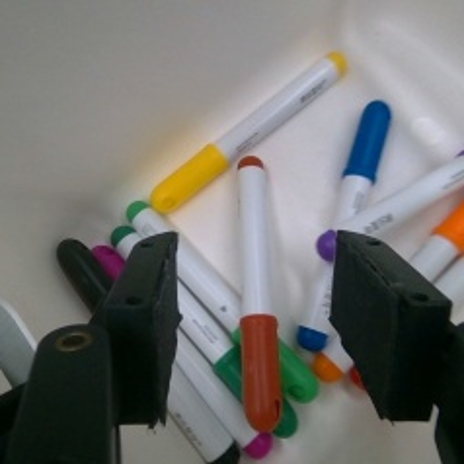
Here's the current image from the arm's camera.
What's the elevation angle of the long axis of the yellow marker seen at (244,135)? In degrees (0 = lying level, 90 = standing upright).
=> 2 degrees
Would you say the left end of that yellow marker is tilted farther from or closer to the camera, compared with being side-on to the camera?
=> Closer to the camera
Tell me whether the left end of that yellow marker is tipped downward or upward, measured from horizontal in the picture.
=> Downward
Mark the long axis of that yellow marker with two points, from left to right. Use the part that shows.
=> (154,207) and (343,56)
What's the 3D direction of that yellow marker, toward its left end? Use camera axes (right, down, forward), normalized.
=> (-0.77, 0.63, -0.11)
